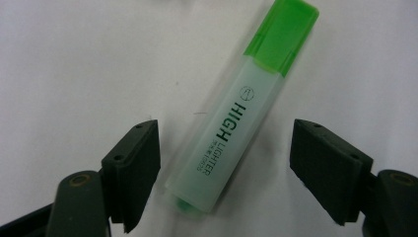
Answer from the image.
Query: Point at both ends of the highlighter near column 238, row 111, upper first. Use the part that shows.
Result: column 304, row 2 and column 179, row 209
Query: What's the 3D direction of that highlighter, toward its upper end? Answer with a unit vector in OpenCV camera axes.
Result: x=0.52, y=-0.85, z=0.07
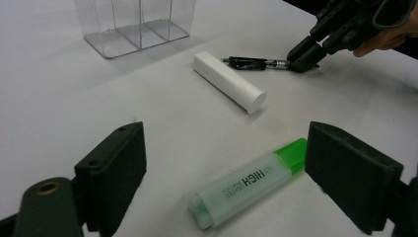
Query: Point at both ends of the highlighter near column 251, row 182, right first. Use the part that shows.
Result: column 310, row 146 and column 193, row 217
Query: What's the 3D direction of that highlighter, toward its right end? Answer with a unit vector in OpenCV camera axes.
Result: x=0.82, y=-0.29, z=0.49
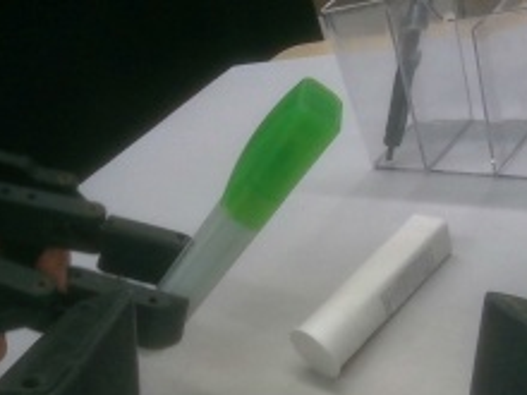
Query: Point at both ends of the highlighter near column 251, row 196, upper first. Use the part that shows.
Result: column 330, row 89 and column 177, row 297
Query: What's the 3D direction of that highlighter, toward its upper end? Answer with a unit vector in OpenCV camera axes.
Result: x=0.51, y=-0.67, z=-0.54
